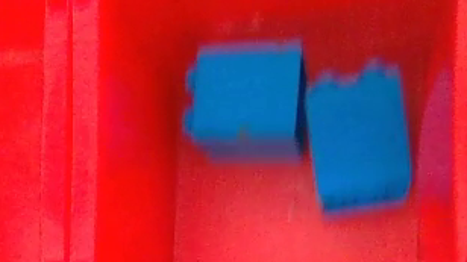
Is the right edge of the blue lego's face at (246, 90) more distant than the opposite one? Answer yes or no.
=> No.
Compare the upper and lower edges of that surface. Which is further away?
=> Upper.
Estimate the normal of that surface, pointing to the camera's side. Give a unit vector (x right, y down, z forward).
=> x=-0.22, y=-0.30, z=-0.93
